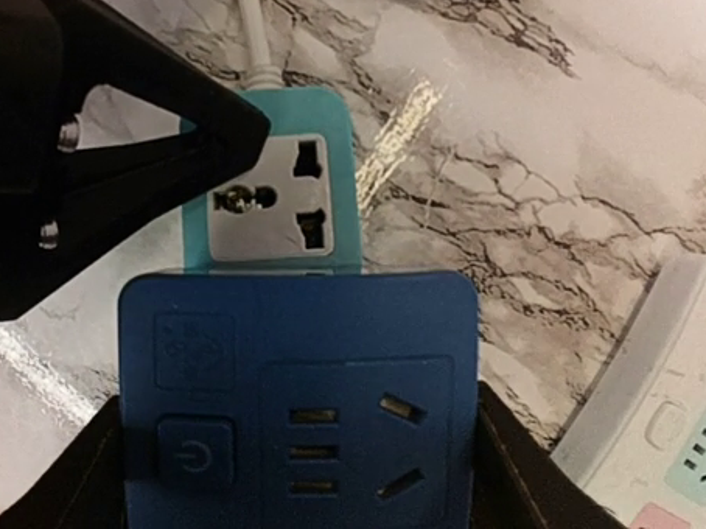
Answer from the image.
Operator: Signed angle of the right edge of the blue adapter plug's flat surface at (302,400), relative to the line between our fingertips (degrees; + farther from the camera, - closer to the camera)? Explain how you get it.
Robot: Normal (right, down, forward): (0.12, 0.00, -0.99)
Line between the fingertips: (0.99, -0.03, 0.13)
Result: -1
